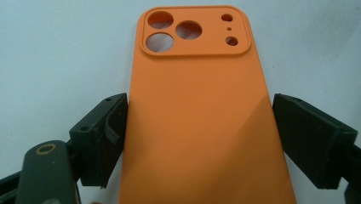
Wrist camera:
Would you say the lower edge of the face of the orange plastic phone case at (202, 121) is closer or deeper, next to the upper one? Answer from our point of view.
Closer.
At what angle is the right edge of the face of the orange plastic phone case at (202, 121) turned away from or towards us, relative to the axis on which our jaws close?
0 degrees.
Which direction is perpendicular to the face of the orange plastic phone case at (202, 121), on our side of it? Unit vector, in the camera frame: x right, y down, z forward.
x=0.00, y=-0.41, z=-0.91
